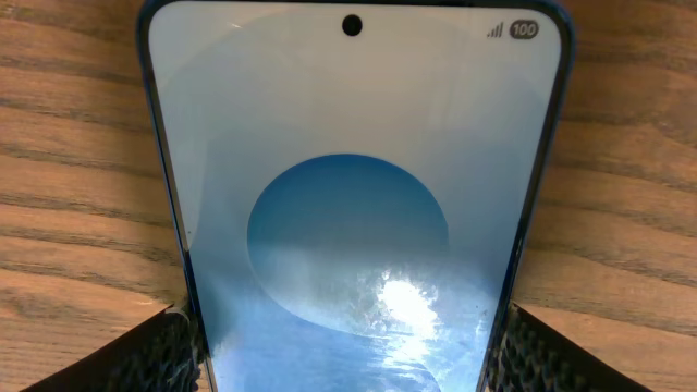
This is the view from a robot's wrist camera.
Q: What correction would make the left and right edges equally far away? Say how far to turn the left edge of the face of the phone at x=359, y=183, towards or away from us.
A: turn it 1° towards us
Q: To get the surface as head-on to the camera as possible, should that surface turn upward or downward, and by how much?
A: turn it 23° up
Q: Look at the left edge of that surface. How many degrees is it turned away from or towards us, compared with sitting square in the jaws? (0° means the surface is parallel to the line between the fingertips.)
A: 2° away
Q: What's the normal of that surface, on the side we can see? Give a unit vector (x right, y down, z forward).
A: x=-0.05, y=0.43, z=-0.90
